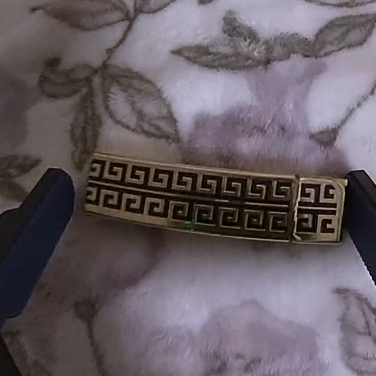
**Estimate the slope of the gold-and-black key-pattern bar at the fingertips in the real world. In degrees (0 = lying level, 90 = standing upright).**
0 degrees

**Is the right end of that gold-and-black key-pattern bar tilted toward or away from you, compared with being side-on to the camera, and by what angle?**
toward by 5 degrees

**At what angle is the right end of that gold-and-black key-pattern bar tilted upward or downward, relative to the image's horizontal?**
down by 8 degrees

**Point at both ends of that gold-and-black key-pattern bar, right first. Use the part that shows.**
column 343, row 214 and column 86, row 180

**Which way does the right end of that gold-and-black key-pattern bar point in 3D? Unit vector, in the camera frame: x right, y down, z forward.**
(0.98, 0.14, -0.15)

